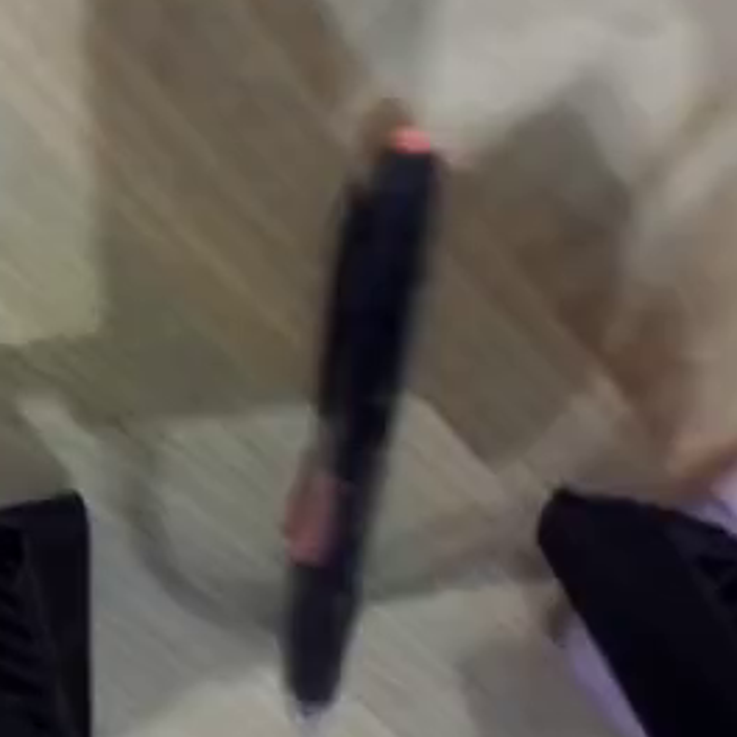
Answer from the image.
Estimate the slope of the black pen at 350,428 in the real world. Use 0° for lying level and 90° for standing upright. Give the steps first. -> Ends: lower 303,718; upper 399,128
Axis, upper to lower (right, down, forward): x=-0.14, y=0.91, z=0.39
Up: x=0.36, y=0.43, z=-0.82
Result: 2 deg
